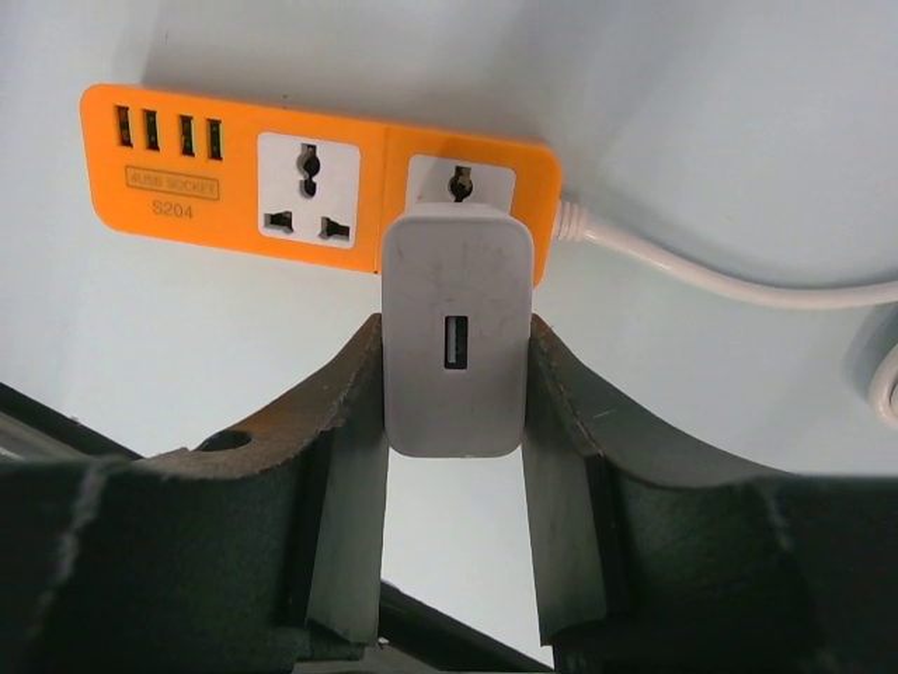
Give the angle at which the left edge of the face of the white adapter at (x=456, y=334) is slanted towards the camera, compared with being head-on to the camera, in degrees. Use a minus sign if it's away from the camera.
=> 1
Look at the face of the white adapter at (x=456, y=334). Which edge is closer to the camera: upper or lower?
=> upper
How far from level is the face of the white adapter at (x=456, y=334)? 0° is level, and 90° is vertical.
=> 8 degrees
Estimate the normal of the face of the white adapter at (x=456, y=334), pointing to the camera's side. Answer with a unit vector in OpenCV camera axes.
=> x=0.01, y=0.21, z=-0.98
